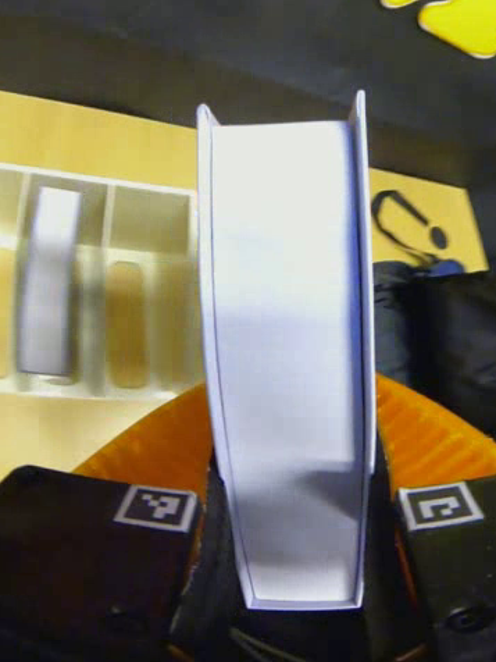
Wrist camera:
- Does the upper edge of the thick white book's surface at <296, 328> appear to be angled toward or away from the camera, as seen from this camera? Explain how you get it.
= Normal (right, down, forward): [-0.11, 0.17, -0.98]
Result: Toward.
